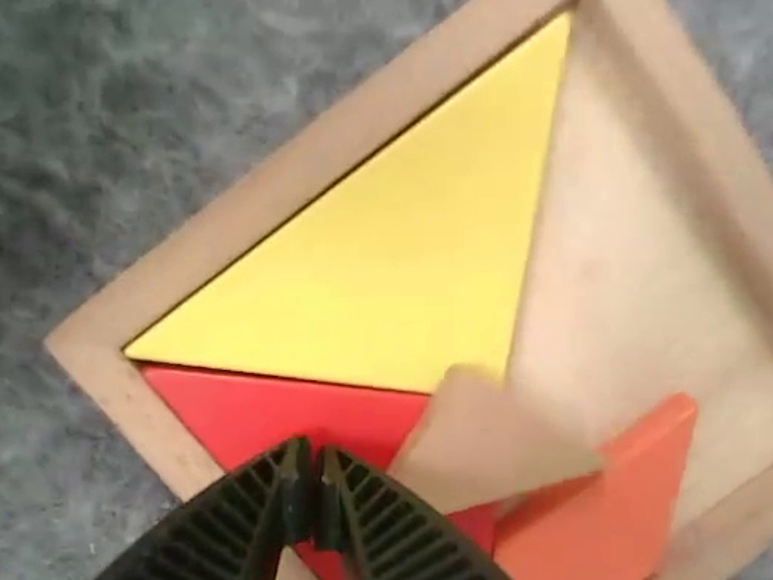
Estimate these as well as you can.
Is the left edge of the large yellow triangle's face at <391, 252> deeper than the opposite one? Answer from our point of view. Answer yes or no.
no
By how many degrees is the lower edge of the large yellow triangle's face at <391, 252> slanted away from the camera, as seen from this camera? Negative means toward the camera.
1
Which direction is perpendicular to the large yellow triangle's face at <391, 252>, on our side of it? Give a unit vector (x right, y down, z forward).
x=0.14, y=0.08, z=-0.99
